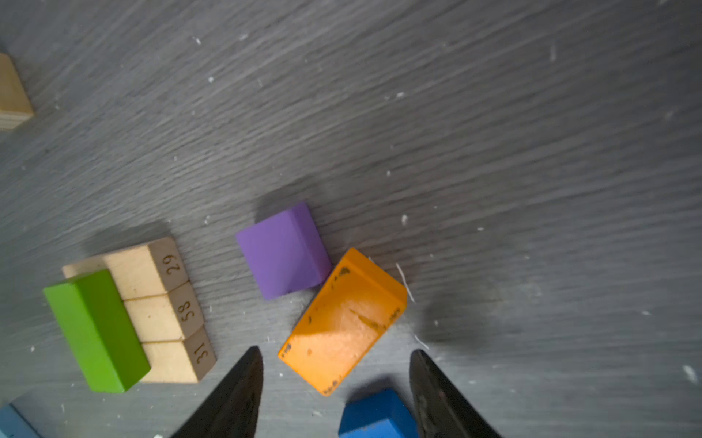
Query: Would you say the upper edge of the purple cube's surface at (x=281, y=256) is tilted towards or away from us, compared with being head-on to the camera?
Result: Towards us.
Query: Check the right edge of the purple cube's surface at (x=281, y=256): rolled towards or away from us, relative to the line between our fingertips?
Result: Towards us.
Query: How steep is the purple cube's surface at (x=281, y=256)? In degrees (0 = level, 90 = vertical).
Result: 1 deg.
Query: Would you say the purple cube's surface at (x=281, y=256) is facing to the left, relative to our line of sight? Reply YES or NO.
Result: YES
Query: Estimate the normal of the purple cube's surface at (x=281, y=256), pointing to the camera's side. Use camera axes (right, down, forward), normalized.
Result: x=-0.22, y=0.23, z=-0.95
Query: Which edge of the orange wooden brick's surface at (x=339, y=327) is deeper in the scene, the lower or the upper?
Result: The lower edge.
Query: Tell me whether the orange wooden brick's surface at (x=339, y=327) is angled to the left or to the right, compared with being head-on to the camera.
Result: To the left.
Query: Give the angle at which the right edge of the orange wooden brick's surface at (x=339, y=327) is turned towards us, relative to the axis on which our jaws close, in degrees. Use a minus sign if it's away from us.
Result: 16
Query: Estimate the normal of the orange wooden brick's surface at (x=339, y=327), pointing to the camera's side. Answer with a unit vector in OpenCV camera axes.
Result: x=-0.22, y=0.23, z=-0.95
